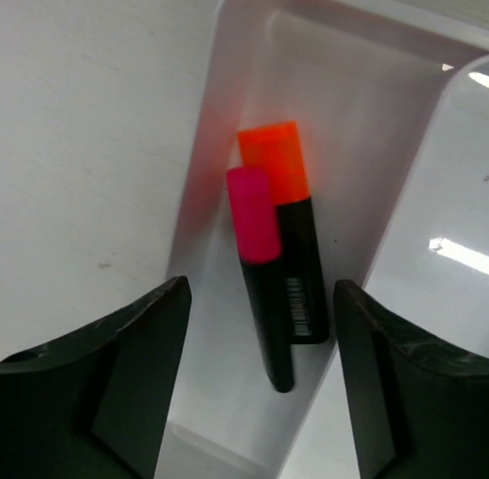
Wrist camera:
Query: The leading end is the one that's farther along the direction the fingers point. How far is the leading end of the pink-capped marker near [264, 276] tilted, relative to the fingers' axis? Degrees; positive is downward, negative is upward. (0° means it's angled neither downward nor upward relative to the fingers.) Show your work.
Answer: Ends: upper [245, 166]; lower [285, 392]
Axis, lower to upper (right, down, forward): [-0.18, -0.93, -0.33]
Fingers: [0.06, -0.77, 0.64]
Result: -60
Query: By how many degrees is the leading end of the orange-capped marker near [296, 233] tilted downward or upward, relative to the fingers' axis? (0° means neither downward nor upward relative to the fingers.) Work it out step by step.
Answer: Ends: upper [275, 123]; lower [316, 343]
Axis, lower to upper (right, down, forward): [-0.22, -0.93, -0.30]
Fingers: [0.06, -0.77, 0.64]
Result: up by 59°
